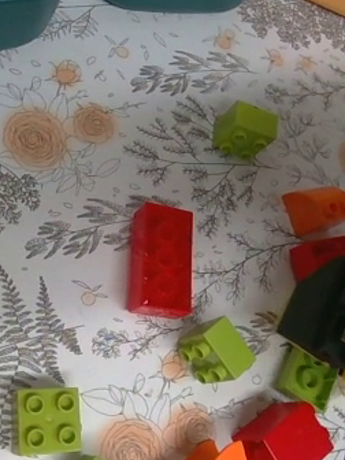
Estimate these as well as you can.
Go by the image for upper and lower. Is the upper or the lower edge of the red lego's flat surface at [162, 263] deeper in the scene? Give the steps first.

Normal (right, down, forward): [0.44, -0.33, -0.84]
Result: The upper edge.

